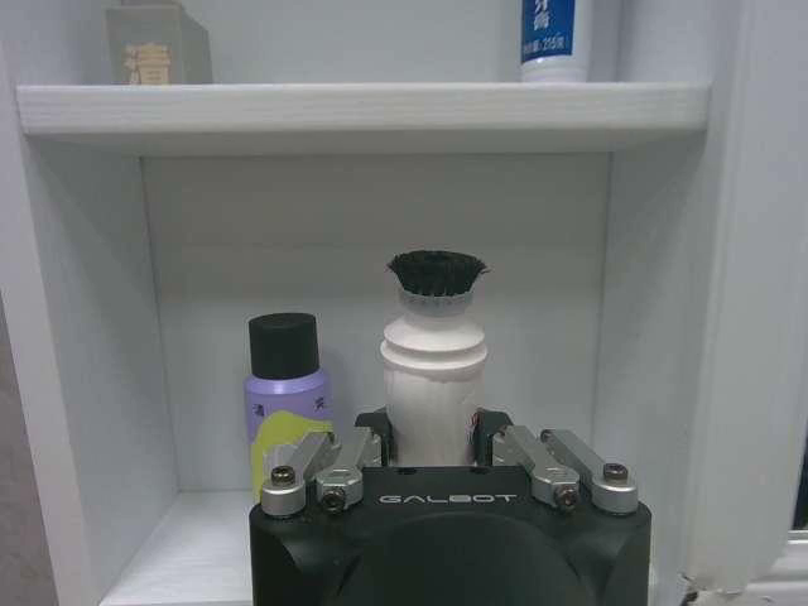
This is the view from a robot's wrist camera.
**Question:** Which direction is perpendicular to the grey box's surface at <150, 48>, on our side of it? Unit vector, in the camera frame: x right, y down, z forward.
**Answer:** x=0.09, y=0.03, z=-1.00

